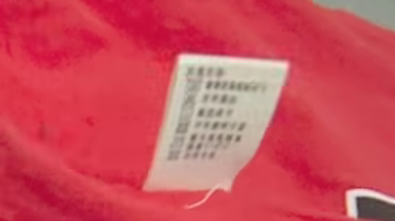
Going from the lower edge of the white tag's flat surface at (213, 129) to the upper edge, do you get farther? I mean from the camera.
No
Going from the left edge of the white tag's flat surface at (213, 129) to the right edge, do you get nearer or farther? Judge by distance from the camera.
Farther
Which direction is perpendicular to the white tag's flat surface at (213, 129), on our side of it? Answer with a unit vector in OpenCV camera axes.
(0.32, 0.67, -0.67)
